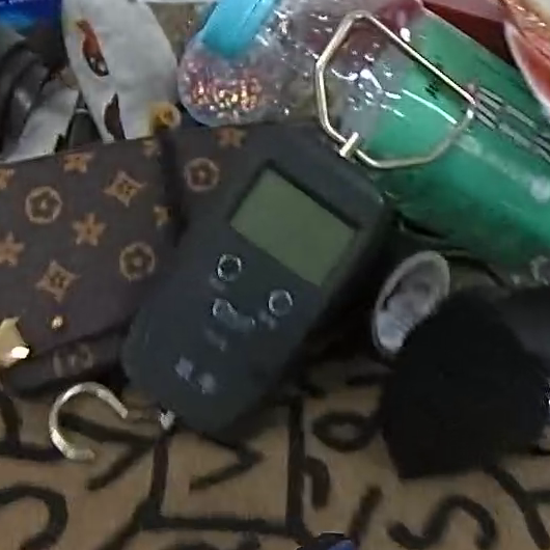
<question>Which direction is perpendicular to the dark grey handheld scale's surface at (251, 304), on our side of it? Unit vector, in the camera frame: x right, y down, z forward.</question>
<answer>(0.03, 0.03, -1.00)</answer>
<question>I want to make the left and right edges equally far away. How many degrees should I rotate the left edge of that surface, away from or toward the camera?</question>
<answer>0°</answer>
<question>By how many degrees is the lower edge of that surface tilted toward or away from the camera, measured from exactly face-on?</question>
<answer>4° away</answer>
